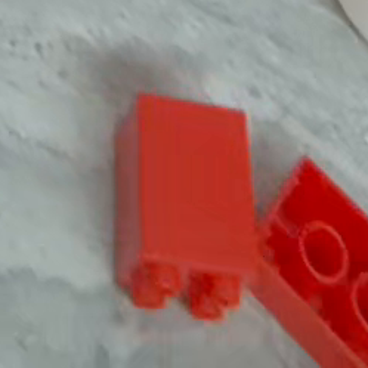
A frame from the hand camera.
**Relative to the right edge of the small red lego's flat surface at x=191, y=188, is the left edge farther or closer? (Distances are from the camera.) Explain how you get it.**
Normal (right, down, forward): (0.28, -0.22, -0.93)
Result: Closer

